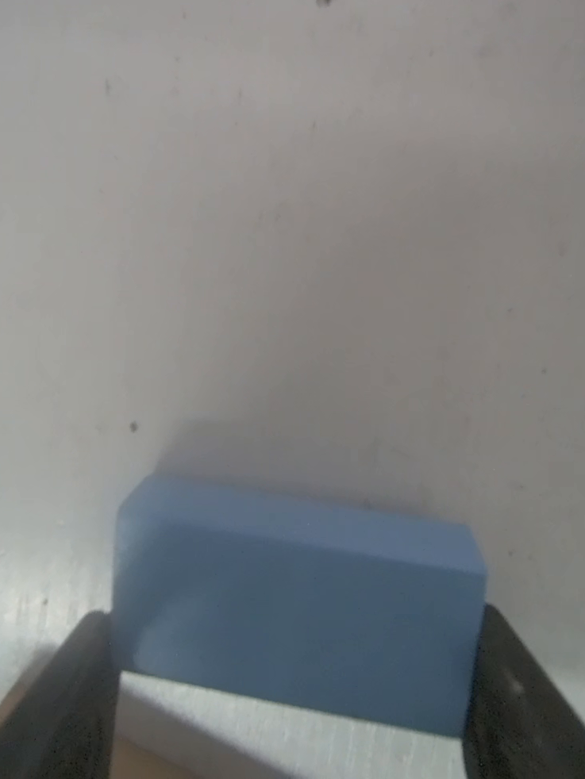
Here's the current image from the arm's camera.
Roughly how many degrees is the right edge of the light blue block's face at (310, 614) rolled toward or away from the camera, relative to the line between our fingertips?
toward the camera by 4°
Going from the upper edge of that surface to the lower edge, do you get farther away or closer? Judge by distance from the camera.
farther away
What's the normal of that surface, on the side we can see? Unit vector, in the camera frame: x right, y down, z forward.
x=0.04, y=0.23, z=-0.97
